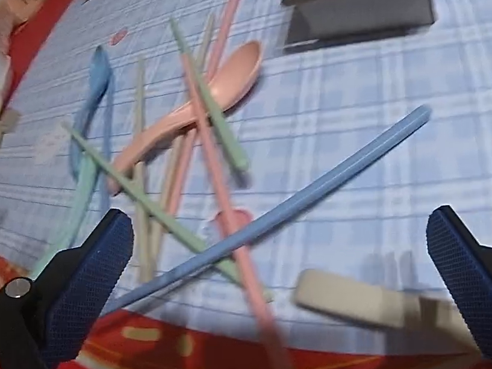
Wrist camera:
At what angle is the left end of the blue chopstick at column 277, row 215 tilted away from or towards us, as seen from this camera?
Away by 11°
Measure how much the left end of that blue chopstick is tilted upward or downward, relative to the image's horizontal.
Down by 32°
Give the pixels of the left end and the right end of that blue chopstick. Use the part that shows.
column 116, row 306 and column 430, row 109
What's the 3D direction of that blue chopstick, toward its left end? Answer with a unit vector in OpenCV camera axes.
[-0.83, 0.54, 0.17]
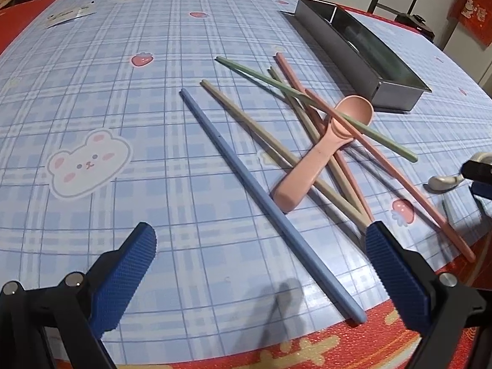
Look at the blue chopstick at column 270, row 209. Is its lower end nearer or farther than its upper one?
Nearer
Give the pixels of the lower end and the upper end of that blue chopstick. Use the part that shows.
column 362, row 323 and column 181, row 89
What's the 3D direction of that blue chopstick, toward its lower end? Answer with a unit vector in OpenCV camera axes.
[0.55, 0.74, -0.40]
